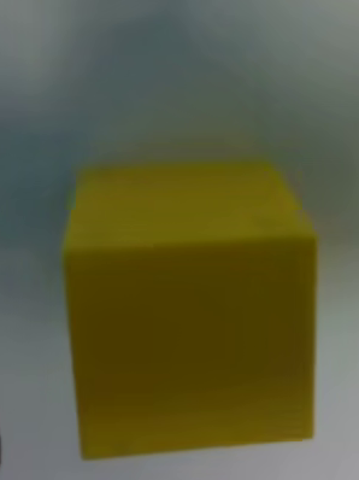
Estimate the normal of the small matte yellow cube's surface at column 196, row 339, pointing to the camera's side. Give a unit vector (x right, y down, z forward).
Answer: x=0.05, y=0.39, z=-0.92
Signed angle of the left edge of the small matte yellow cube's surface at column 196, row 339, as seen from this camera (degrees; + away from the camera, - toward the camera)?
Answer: -5
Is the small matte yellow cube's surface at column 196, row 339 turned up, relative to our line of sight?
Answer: Nope
